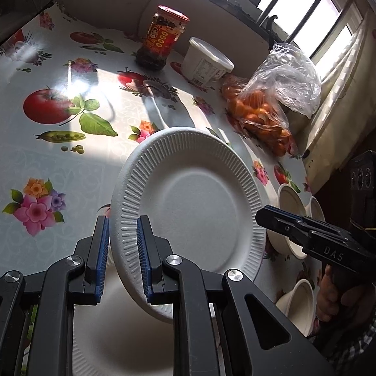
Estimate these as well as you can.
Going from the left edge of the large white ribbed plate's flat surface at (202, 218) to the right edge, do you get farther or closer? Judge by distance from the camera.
farther
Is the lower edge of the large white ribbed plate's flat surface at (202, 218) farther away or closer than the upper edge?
closer
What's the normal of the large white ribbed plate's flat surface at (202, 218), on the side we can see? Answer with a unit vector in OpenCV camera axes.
(0.60, -0.29, -0.74)
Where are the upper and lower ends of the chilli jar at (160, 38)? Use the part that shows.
(176, 10) and (145, 67)
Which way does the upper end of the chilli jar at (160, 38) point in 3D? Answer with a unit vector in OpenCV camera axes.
(0.59, -0.41, -0.69)
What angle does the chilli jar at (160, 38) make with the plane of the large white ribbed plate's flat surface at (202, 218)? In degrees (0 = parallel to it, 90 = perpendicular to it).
82°
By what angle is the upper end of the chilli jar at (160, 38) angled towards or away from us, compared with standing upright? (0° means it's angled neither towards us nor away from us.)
0°
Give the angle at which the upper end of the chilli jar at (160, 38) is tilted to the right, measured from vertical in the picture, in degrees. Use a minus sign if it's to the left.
29
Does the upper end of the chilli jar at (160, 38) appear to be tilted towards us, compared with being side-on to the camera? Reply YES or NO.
YES
